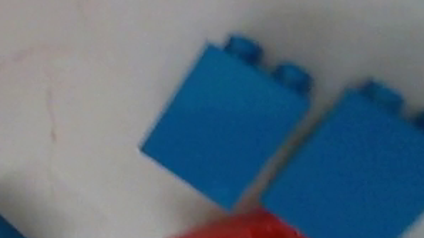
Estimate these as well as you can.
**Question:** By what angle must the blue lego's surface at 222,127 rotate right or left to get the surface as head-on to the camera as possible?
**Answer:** turn it right by 9°

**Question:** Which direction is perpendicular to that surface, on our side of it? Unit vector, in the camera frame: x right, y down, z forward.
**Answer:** [-0.18, 0.10, -0.98]

